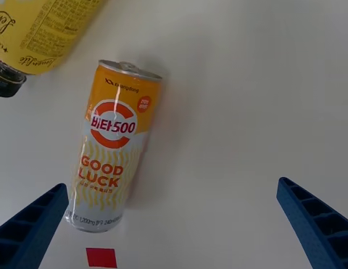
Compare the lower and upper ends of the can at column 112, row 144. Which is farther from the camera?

The lower end

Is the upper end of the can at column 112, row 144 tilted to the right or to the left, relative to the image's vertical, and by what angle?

14° to the right

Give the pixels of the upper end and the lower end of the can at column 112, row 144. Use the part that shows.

column 132, row 63 and column 91, row 232

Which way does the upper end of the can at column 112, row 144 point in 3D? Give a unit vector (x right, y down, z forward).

[0.27, -0.93, -0.26]

